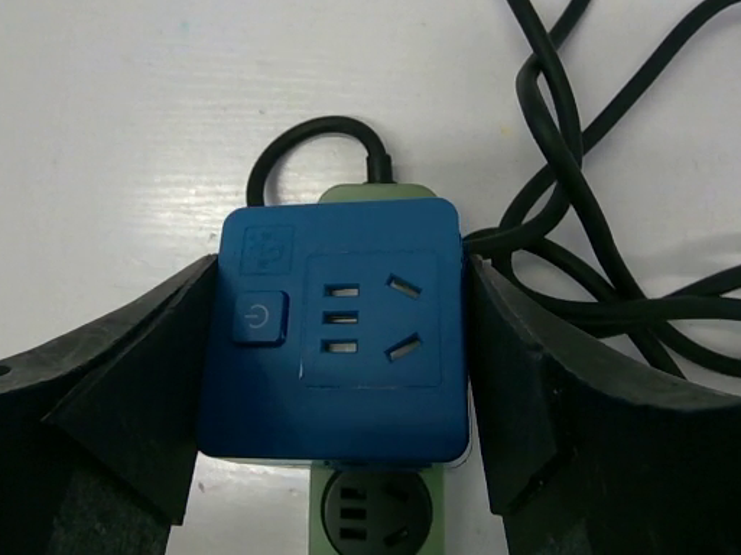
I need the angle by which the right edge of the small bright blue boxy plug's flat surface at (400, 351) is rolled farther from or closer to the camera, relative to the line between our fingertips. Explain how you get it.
Normal (right, down, forward): x=-0.13, y=-0.27, z=-0.95
Line between the fingertips: x=1.00, y=0.00, z=0.00
Result: 7° closer to the camera
